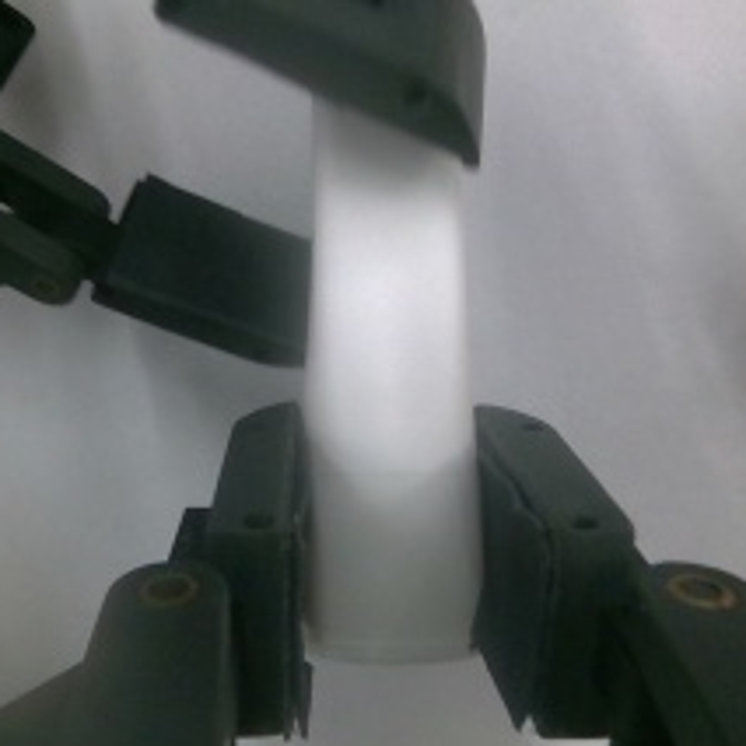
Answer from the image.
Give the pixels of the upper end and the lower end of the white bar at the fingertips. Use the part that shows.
382,99 and 394,660
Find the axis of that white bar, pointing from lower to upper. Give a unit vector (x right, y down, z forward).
[-0.02, -0.99, 0.15]
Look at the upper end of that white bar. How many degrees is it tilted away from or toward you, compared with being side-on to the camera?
9 degrees away
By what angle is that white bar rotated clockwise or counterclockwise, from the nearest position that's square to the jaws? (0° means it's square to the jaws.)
1 degree CCW
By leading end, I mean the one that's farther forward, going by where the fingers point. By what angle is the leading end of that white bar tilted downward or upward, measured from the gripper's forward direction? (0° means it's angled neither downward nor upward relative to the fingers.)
67 degrees up
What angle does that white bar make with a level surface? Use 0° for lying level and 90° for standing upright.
5 degrees
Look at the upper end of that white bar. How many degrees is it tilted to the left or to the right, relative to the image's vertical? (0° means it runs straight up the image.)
1 degree left
